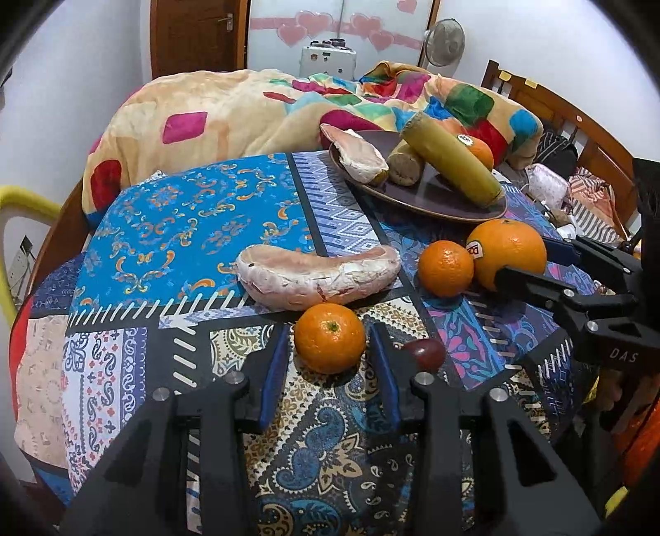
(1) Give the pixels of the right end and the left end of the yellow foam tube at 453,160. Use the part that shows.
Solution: 496,203 and 407,122
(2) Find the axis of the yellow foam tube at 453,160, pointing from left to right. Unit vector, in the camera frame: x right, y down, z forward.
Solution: x=0.74, y=0.67, z=-0.04
